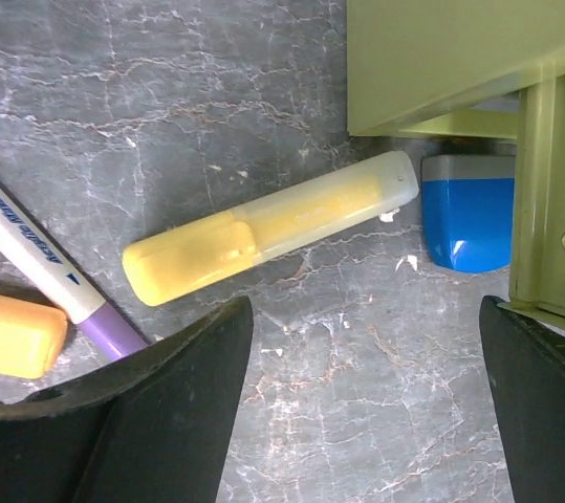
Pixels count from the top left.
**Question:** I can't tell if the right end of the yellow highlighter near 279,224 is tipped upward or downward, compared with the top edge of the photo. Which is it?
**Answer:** Up

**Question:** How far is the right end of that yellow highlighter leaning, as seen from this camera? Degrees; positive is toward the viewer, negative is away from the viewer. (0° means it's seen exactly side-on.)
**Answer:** -15

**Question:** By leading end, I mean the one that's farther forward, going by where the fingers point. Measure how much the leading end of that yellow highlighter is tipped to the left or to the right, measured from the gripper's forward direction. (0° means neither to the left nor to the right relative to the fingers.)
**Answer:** Right by 58°

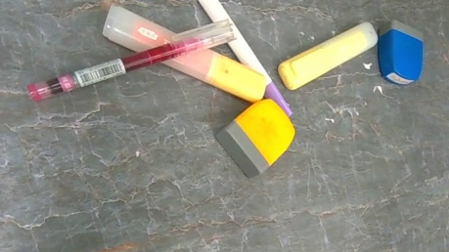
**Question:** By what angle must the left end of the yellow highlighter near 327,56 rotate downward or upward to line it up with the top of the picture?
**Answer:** Turn it up by 28°

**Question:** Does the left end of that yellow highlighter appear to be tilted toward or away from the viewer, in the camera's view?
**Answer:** Toward

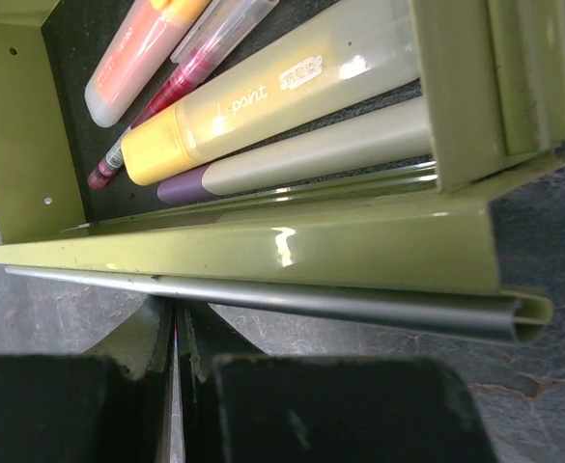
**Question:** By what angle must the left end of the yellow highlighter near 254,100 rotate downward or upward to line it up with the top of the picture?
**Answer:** Turn it up by 26°

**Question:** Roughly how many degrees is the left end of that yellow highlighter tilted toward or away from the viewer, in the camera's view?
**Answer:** Away by 43°

